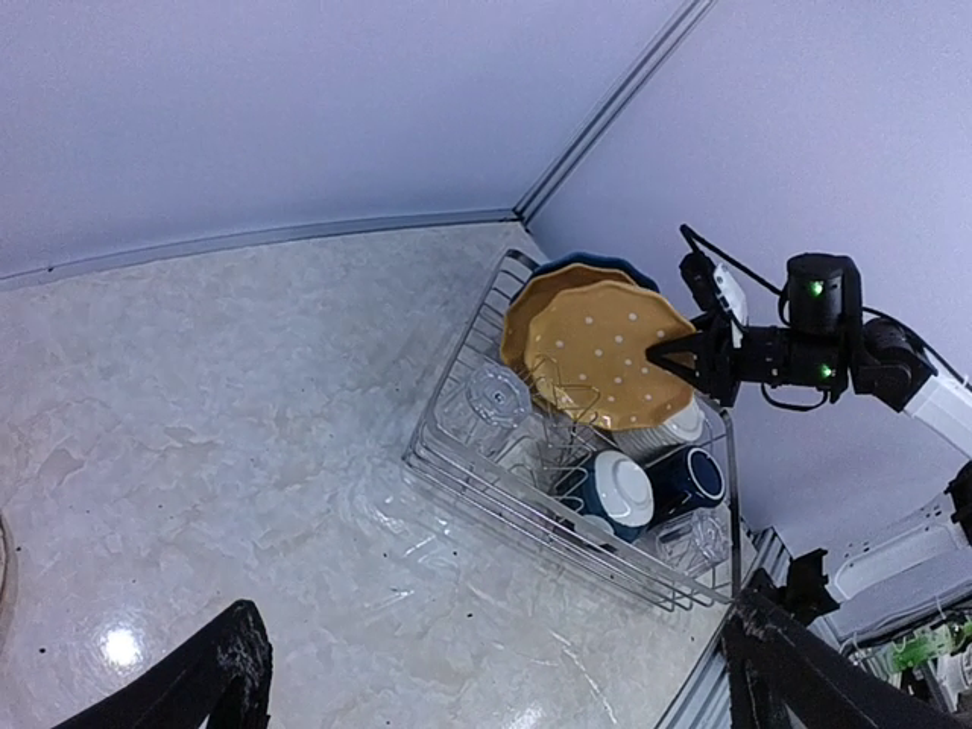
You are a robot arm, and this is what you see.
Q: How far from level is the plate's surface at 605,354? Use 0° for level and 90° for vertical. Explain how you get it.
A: Normal (right, down, forward): [-0.36, 0.47, -0.81]
Up: [0.52, -0.56, -0.65]
Result: 86°.
